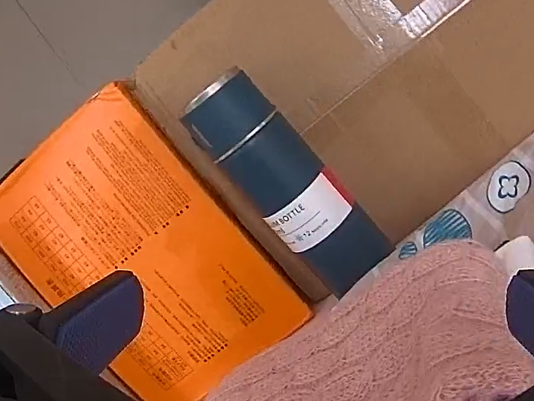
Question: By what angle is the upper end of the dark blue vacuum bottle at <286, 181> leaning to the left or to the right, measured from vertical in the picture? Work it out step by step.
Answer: Ends: upper <208, 86>; lower <365, 275>
Result: 40 degrees left.

